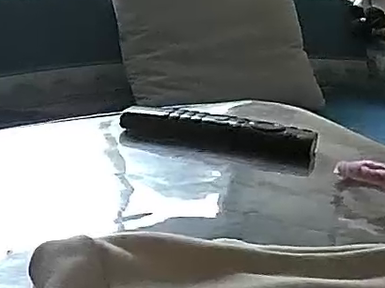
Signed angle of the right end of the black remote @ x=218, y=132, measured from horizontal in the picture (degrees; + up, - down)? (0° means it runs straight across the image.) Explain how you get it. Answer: Ends: right x=315, y=149; left x=120, y=120
Result: -8
